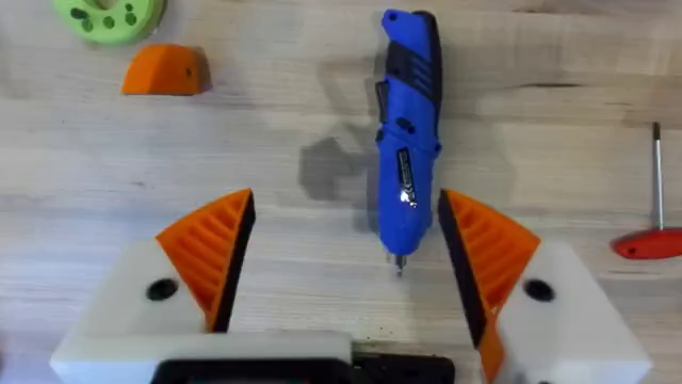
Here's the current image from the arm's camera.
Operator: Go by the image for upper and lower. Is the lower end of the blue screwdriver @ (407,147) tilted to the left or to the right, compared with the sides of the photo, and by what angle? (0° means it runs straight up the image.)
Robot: Left by 3°
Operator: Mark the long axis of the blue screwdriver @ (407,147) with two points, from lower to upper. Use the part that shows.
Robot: (401,275) and (413,9)
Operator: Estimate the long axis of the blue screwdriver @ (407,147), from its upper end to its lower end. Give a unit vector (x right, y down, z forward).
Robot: x=-0.02, y=0.98, z=0.20
